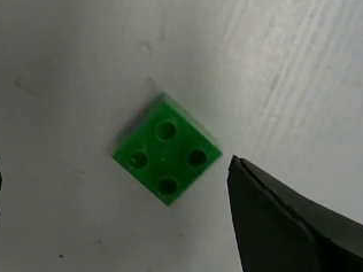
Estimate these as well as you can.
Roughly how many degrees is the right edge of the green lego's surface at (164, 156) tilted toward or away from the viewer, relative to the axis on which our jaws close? Toward the viewer by 5°
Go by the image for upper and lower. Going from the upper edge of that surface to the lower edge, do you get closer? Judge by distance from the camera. No
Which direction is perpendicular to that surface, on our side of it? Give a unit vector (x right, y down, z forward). x=0.02, y=0.21, z=-0.98
